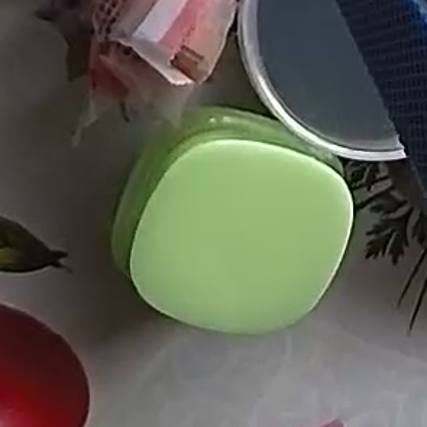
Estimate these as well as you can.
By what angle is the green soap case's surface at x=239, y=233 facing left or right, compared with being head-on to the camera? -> 7° right.
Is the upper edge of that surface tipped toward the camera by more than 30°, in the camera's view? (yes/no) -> No.
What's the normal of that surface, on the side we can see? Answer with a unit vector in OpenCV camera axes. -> [0.09, 0.22, -0.97]
